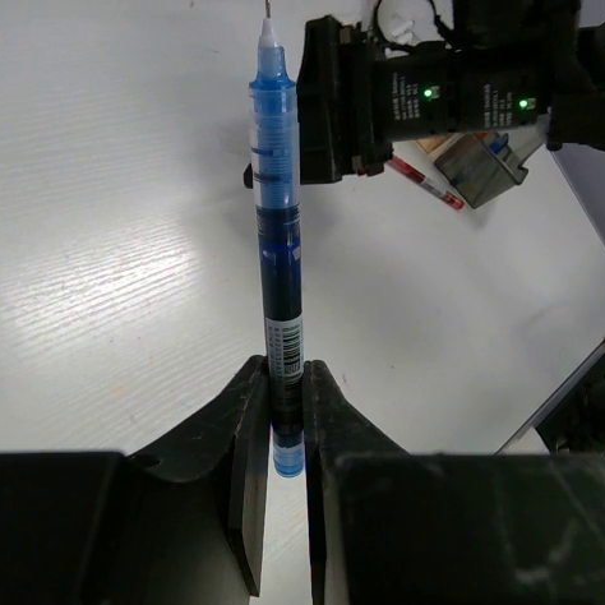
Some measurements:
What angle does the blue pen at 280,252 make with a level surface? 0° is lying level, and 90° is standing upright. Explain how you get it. Ends: upper 267,3; lower 292,476
Axis, lower to upper (right, down, forward): [-0.03, -0.88, -0.48]
Up: [0.48, -0.32, -0.82]
Result: 41 degrees.
